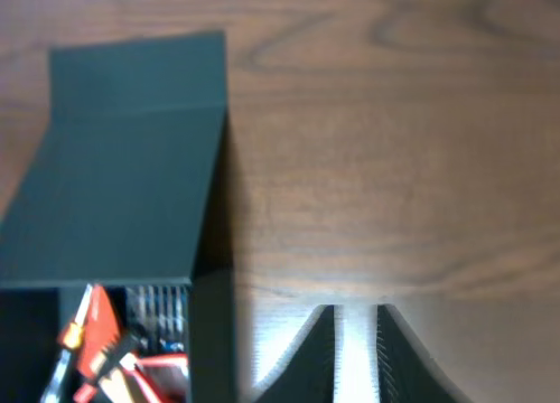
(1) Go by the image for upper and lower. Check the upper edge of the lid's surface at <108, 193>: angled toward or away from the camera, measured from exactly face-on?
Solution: Away
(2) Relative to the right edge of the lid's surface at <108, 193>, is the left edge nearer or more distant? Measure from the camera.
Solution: More distant
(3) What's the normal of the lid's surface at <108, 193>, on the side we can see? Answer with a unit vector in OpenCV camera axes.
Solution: (-0.29, -0.46, -0.84)
